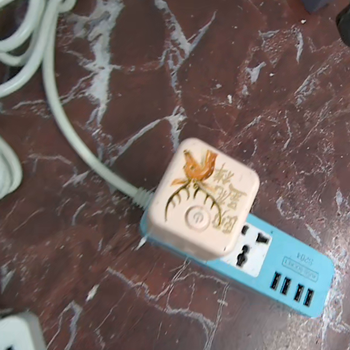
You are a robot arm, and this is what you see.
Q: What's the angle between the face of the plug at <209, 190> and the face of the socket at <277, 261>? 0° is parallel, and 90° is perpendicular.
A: 0 deg
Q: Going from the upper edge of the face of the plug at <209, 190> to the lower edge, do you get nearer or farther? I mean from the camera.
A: Nearer
